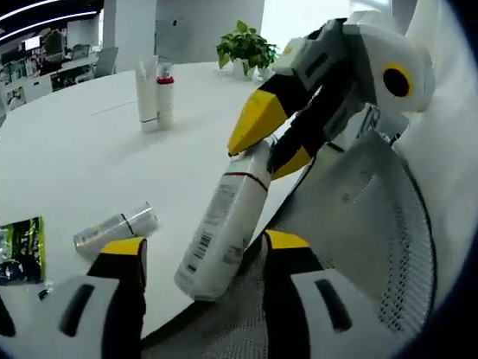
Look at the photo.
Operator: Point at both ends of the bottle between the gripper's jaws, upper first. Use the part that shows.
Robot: column 261, row 137 and column 191, row 298
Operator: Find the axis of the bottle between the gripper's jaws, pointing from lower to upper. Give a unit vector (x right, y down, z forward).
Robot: [0.35, -0.87, 0.36]
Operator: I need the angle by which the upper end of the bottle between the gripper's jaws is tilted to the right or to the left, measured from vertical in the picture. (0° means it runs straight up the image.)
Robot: 23 degrees right.
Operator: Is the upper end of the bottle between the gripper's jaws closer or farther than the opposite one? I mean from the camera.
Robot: Farther.
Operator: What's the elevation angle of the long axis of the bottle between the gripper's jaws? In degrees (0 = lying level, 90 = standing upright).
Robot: 27 degrees.
